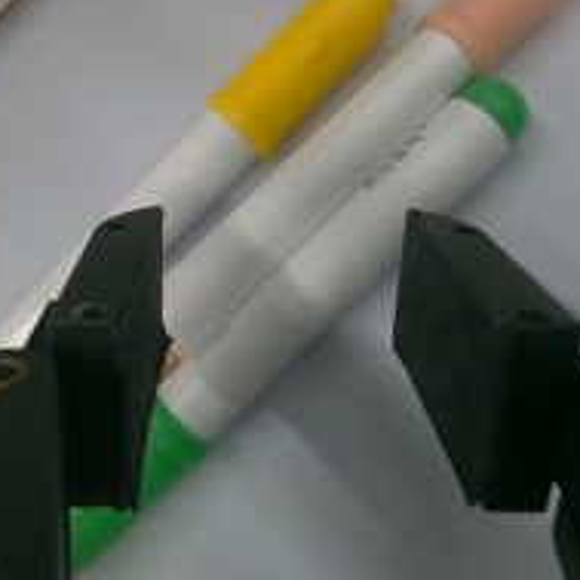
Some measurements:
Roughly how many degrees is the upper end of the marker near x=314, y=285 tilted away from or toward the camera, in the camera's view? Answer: 5 degrees away
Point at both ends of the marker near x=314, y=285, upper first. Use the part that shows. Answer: x=507, y=83 and x=123, y=483
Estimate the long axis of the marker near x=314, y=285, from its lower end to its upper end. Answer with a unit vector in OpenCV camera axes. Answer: x=0.69, y=-0.72, z=0.05
